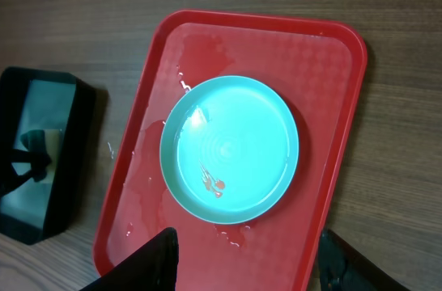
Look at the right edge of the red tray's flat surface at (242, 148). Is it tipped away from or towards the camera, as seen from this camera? towards
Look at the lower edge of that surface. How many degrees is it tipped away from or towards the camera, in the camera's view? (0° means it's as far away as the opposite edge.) 6° towards
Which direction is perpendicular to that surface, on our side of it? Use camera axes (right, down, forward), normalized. [-0.40, -0.11, -0.91]
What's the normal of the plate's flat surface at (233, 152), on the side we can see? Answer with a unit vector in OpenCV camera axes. [-0.40, -0.10, -0.91]
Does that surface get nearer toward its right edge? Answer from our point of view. yes
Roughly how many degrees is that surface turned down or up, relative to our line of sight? 5° up
